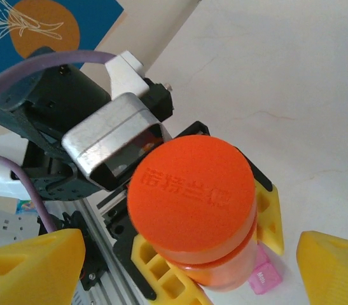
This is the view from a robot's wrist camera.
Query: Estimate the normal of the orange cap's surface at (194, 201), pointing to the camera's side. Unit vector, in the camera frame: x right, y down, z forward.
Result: [-0.17, -0.53, -0.83]
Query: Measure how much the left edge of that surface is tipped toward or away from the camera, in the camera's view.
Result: 6° away from the camera
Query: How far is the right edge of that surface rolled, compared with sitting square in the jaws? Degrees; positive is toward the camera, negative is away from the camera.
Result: 7
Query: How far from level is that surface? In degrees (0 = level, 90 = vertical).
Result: 25°
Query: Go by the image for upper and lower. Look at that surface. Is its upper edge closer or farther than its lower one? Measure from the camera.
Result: farther
